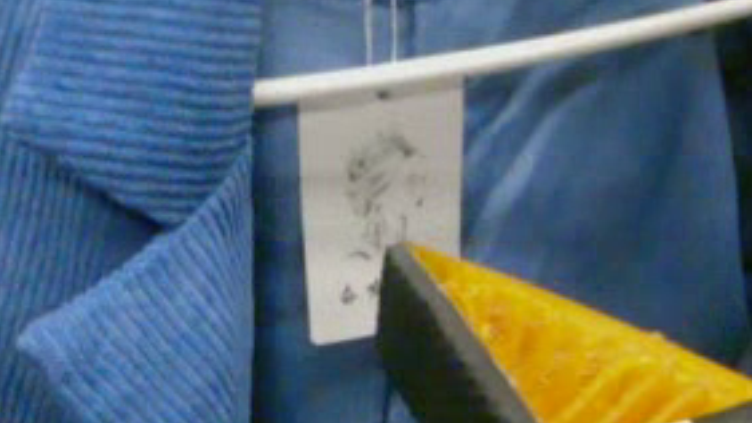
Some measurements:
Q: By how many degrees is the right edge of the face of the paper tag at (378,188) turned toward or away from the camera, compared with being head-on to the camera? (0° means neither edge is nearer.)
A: 22° away from the camera
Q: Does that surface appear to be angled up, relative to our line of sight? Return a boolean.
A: False
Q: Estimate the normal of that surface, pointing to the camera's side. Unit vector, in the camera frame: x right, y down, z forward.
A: (0.36, 0.29, -0.88)
